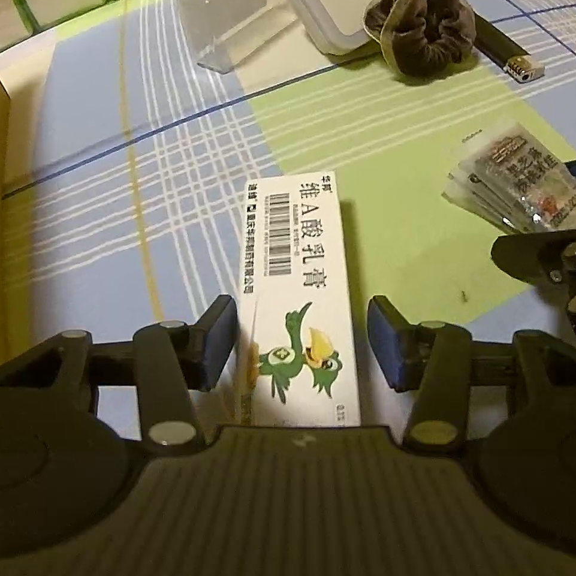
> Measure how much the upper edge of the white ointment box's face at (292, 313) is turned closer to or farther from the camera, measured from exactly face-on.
23° farther
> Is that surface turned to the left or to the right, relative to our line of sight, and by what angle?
9° left
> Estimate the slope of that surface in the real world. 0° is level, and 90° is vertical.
1°
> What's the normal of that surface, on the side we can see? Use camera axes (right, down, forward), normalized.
x=-0.15, y=-0.43, z=-0.89
